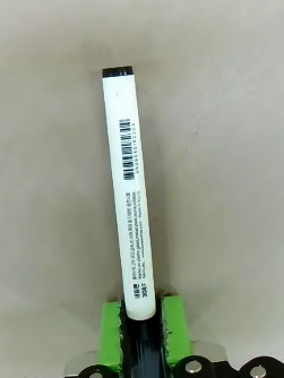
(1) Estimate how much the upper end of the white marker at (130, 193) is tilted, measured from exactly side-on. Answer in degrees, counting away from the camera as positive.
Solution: -7
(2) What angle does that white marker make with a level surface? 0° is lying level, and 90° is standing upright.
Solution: 11 degrees.
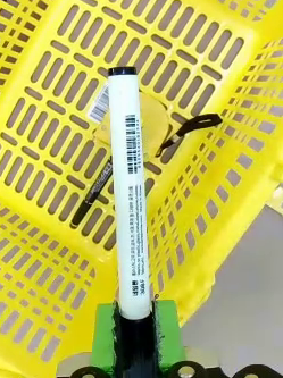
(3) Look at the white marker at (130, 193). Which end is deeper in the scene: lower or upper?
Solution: Lower.
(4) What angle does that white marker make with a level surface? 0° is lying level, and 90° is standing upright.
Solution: 2 degrees.
